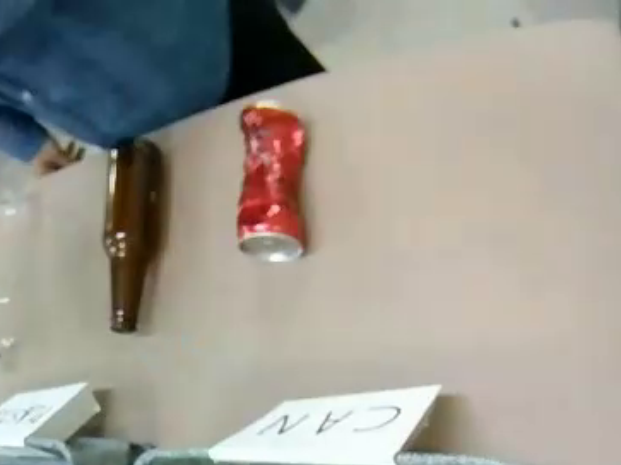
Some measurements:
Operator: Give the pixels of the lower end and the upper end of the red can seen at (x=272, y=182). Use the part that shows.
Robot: (x=268, y=260) and (x=275, y=103)
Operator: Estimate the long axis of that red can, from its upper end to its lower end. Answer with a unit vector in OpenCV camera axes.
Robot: (-0.04, 0.87, -0.49)
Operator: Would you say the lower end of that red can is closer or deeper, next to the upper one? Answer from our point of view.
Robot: closer
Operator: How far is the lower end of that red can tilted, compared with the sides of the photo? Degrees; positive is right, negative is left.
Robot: -3
